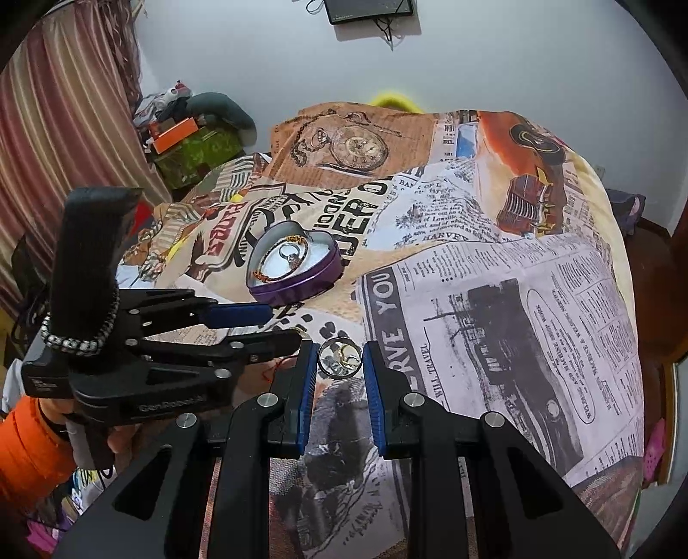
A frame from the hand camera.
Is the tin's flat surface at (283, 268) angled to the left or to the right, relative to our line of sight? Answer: To the left.
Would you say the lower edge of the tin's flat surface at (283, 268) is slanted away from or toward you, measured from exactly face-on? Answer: Toward me.
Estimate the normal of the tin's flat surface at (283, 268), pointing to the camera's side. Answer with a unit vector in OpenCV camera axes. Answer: [-0.30, -0.57, -0.77]
